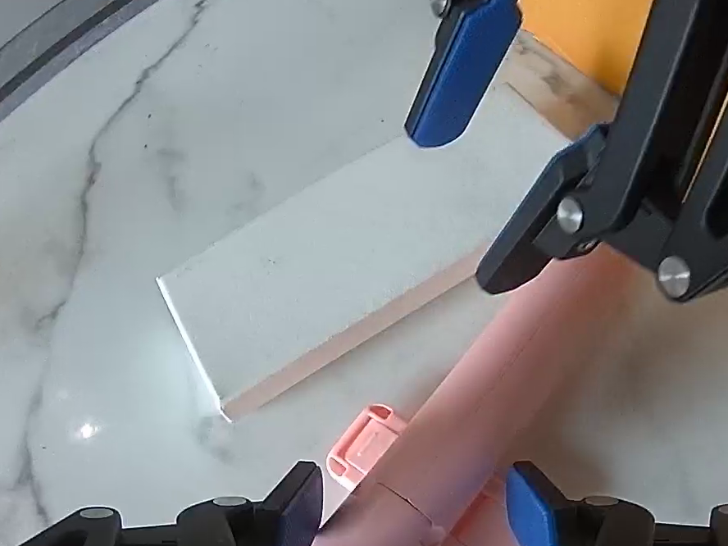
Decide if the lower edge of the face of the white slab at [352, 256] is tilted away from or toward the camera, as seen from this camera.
Toward the camera.
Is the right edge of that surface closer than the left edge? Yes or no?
Yes.
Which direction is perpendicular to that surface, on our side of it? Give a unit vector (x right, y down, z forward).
[-0.15, -0.49, -0.86]
